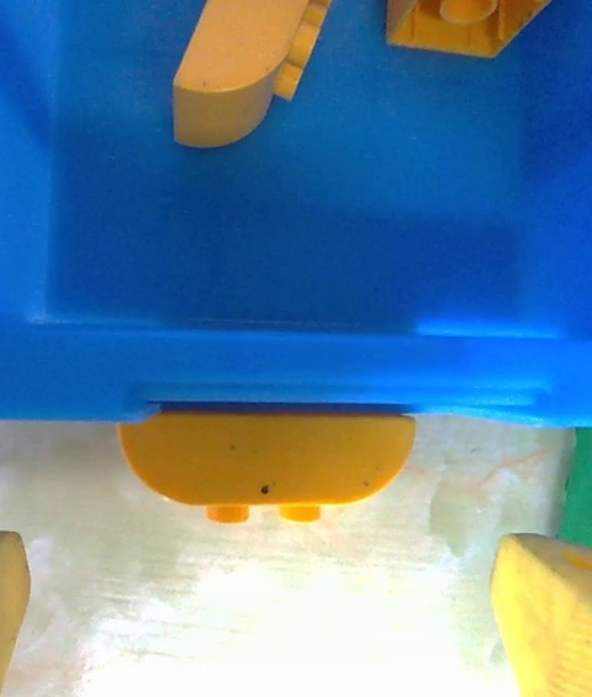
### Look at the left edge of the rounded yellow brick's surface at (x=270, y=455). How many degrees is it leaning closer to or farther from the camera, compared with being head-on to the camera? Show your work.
Normal (right, down, forward): x=0.19, y=-0.01, z=-0.98
Result: 9° closer

